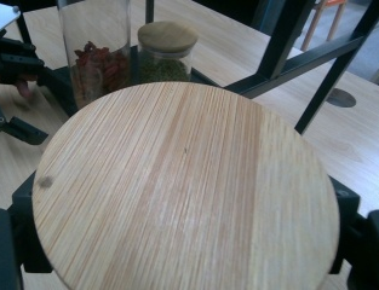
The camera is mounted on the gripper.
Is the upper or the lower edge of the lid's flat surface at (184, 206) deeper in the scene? the upper edge
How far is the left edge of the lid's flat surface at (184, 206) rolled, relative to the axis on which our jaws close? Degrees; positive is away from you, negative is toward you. 2
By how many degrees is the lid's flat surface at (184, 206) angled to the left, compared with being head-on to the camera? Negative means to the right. -6
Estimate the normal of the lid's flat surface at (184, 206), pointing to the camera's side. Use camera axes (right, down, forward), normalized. (0.09, -0.65, -0.75)
